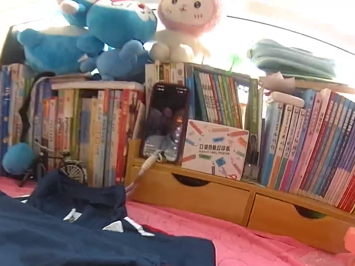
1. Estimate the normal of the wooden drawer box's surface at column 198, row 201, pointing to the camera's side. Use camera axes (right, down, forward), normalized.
(-0.15, -0.07, -0.99)
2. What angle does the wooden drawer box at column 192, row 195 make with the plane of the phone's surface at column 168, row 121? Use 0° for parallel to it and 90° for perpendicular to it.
2°
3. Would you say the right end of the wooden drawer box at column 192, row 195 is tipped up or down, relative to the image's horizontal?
down
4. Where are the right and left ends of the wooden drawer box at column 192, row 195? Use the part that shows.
column 248, row 210 and column 134, row 182
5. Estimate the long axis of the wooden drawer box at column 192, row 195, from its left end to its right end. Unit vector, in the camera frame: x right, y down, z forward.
(0.97, 0.19, -0.16)
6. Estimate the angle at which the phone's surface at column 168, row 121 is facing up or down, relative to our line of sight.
up by 12°
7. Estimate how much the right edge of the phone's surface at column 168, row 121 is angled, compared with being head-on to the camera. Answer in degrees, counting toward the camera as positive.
8
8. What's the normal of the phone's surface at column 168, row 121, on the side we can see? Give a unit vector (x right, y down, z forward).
(-0.10, -0.16, -0.98)
